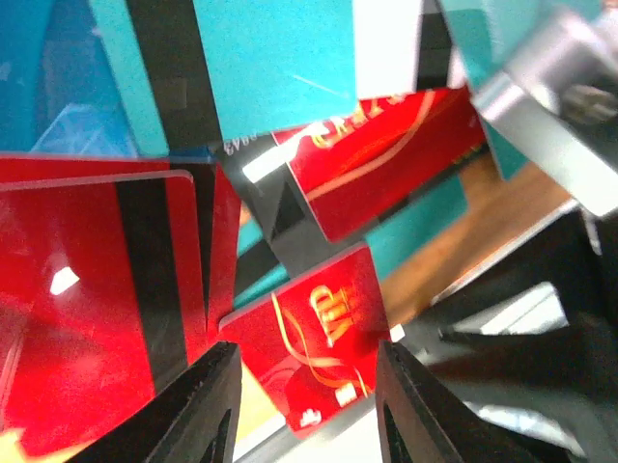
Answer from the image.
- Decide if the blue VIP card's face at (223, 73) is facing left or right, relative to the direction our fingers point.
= Right.
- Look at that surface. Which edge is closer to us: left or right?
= Left.
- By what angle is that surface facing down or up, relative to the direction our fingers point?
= 3 degrees down.
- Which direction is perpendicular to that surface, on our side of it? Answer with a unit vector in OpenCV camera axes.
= [0.40, 0.45, -0.80]
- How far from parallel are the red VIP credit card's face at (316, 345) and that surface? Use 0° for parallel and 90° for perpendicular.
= 2 degrees.
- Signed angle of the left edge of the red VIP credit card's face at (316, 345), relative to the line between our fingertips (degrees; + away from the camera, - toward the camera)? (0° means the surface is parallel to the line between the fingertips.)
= -25
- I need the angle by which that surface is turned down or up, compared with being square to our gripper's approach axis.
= 5 degrees down.
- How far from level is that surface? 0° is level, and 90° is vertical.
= 1 degree.
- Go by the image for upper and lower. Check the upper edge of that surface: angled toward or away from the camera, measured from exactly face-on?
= Toward.
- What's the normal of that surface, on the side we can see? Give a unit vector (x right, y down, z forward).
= [0.42, 0.47, -0.78]
